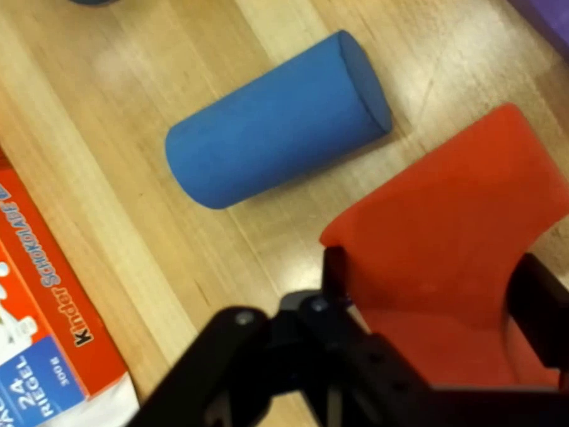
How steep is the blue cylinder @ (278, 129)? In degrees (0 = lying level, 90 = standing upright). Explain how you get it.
Ends: right (377, 76); left (178, 183)
Axis, left to right (right, down, forward): x=0.81, y=-0.37, z=-0.46
Up: x=-0.42, y=0.17, z=-0.89
Result: 0°.
